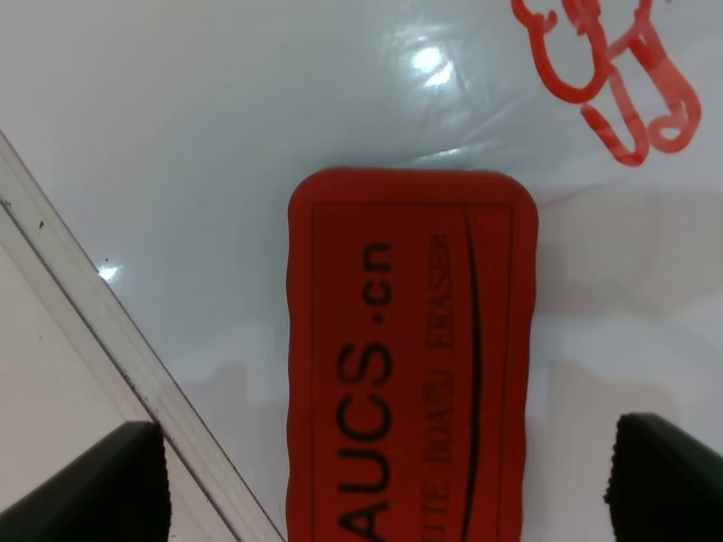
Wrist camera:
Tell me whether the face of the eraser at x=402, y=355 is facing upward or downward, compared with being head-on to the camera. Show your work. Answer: Normal (right, down, forward): (-0.07, 0.17, -0.98)
Result: downward
